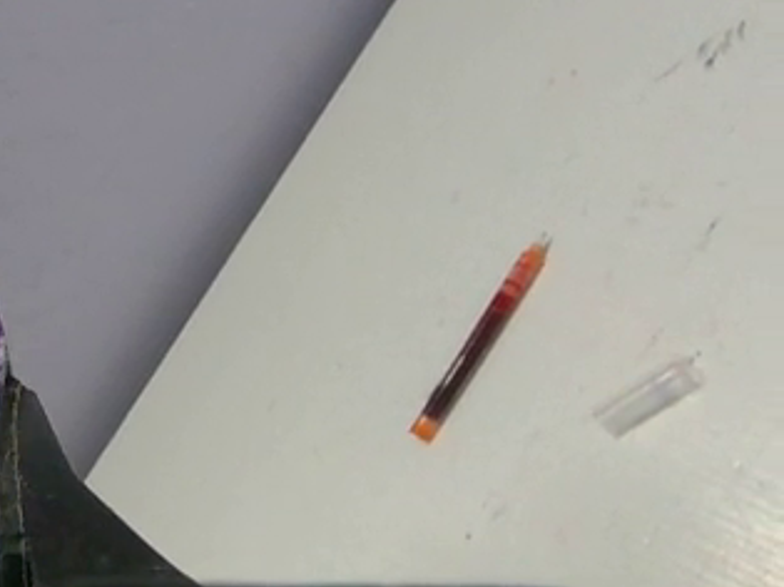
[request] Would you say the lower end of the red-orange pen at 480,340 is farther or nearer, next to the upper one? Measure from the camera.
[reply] nearer
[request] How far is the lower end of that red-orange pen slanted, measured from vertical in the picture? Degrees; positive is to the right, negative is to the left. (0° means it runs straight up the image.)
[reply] -32
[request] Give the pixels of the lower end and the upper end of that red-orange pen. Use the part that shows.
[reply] 418,438 and 545,238
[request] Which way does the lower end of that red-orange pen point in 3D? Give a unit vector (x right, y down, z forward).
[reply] x=-0.50, y=0.85, z=-0.15
